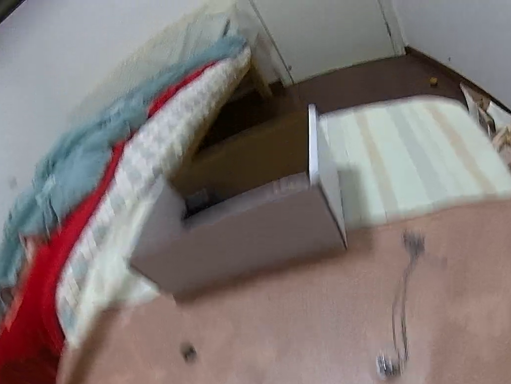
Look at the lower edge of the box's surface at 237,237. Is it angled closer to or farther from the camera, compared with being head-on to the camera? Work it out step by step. Normal (right, down, forward): x=-0.08, y=0.61, z=-0.79
Result: farther from the camera
